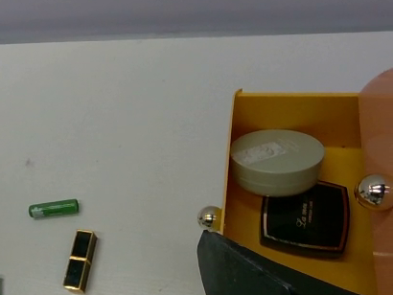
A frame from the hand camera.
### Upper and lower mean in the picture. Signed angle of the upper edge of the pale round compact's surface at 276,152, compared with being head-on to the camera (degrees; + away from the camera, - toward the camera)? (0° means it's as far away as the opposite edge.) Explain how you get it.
Normal (right, down, forward): [-0.03, -0.81, -0.59]
Result: 53

